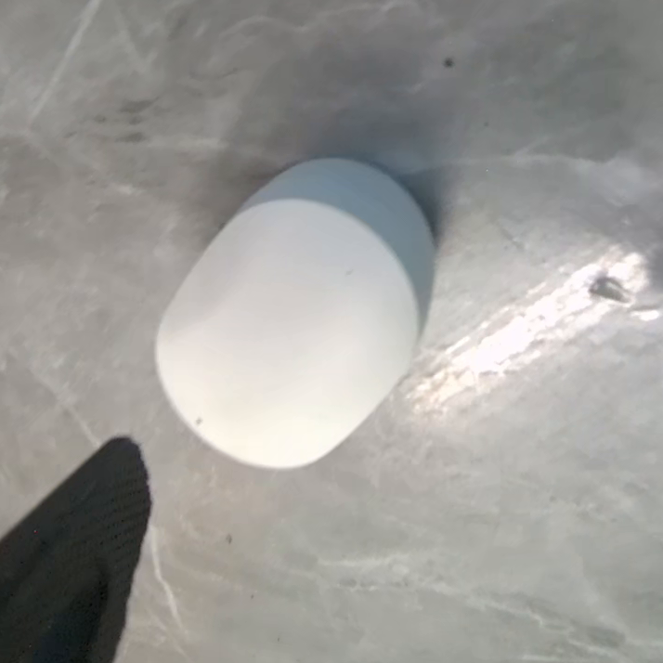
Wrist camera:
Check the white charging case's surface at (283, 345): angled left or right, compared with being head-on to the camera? left
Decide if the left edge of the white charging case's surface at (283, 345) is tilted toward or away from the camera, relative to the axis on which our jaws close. away
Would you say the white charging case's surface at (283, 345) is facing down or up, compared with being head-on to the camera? down
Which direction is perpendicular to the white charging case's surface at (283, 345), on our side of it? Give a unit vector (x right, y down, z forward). (-0.32, 0.59, -0.74)
